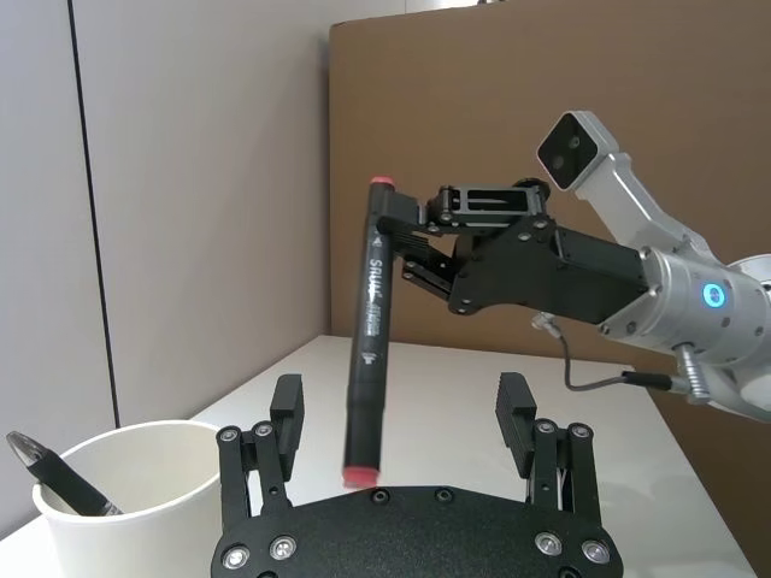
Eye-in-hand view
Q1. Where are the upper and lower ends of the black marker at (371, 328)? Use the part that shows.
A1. (380, 177) and (362, 487)

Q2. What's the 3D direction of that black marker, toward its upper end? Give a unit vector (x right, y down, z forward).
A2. (0.03, -0.82, 0.57)

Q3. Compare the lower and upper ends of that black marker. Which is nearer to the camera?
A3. lower

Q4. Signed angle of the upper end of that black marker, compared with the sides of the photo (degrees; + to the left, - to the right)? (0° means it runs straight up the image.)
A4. -3

